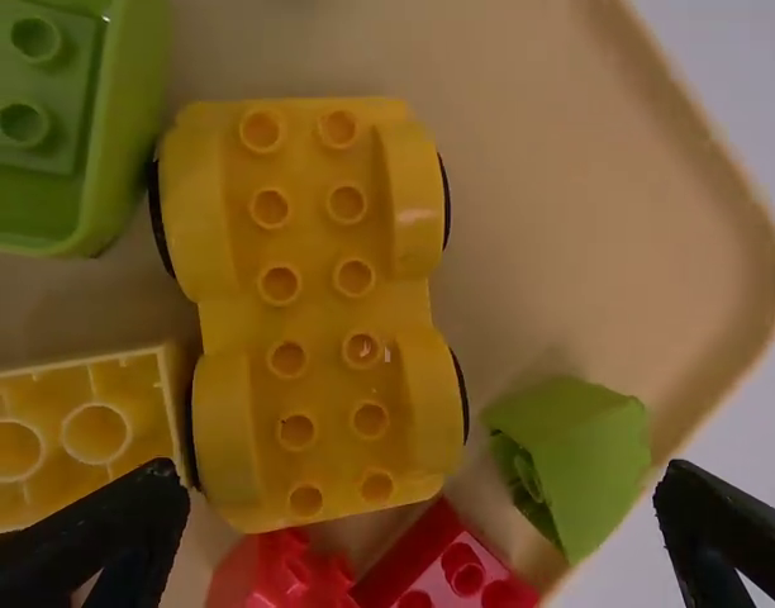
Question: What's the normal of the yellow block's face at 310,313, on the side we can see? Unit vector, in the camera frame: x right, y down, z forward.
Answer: [0.17, 0.04, -0.98]

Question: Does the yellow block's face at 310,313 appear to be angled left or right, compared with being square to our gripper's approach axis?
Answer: Right.

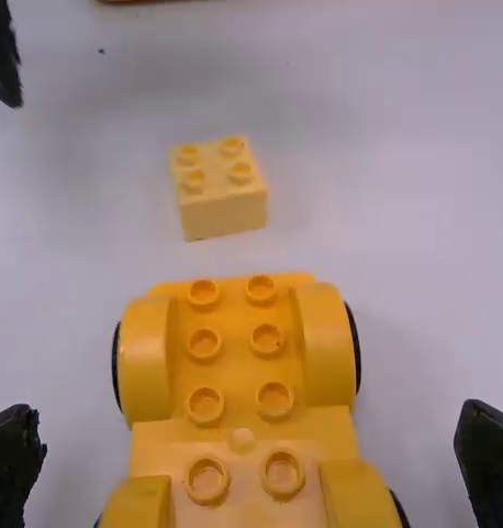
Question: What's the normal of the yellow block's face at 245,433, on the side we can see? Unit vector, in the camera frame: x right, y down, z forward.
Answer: [-0.01, -0.67, -0.74]

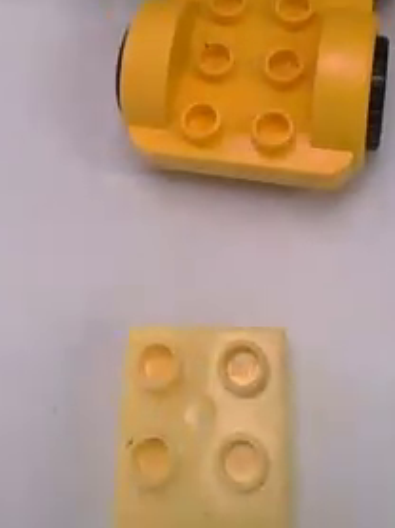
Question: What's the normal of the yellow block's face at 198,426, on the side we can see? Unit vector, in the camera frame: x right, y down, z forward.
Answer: [-0.15, -0.29, -0.95]

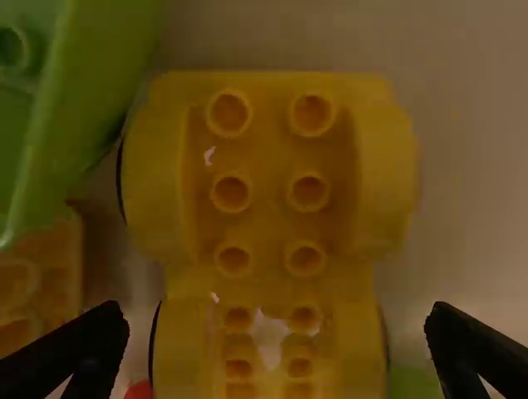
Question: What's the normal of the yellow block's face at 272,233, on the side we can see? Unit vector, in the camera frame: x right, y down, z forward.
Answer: [-0.01, 0.29, -0.96]

